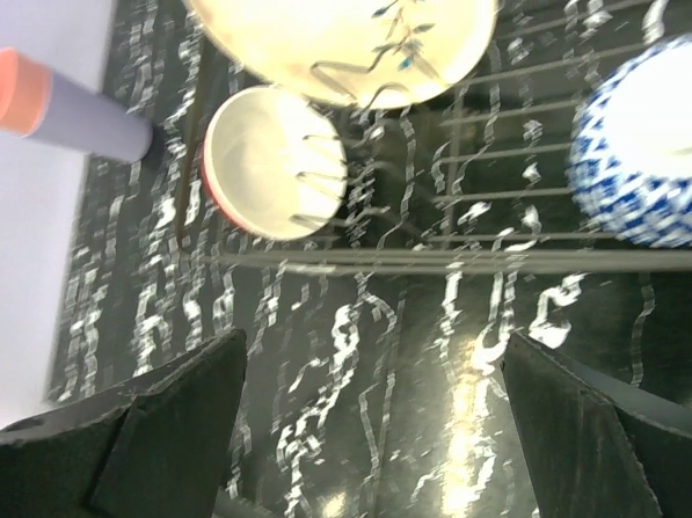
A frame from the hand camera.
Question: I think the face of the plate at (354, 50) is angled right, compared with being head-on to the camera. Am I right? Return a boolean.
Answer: false

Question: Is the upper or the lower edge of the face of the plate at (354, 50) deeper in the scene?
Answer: lower

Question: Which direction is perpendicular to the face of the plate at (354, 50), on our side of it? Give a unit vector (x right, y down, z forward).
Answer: (-0.19, 0.94, -0.28)

